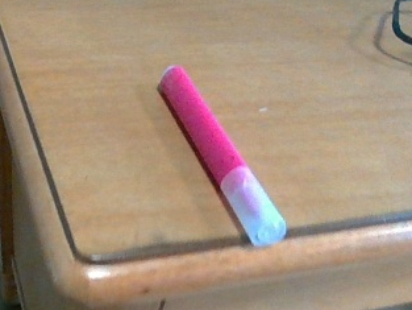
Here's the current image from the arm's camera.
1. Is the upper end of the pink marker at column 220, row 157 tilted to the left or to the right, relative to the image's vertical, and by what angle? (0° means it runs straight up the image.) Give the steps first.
Ends: upper column 166, row 70; lower column 274, row 243
Result: 32 degrees left.
